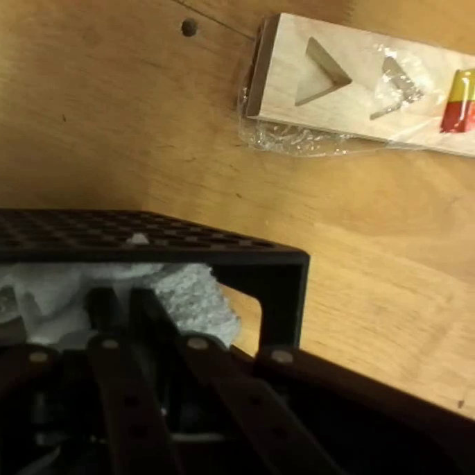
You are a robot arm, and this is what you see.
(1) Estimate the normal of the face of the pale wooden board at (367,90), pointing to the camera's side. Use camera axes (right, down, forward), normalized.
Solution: [0.52, 0.20, -0.83]
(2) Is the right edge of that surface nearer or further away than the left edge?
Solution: further away
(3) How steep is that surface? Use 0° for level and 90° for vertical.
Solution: 2 degrees
